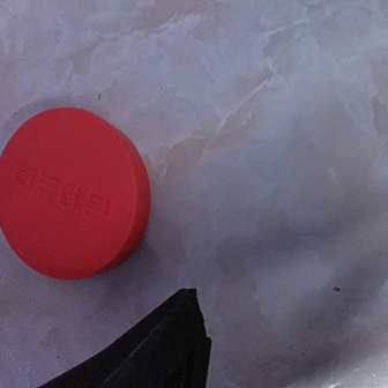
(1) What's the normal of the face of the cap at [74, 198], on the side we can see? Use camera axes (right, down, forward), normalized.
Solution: x=-0.09, y=-0.10, z=-0.99
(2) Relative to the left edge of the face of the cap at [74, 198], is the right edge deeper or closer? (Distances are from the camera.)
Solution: Closer
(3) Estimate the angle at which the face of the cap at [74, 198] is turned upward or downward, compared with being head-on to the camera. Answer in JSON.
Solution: {"direction": "up", "degrees": 5}
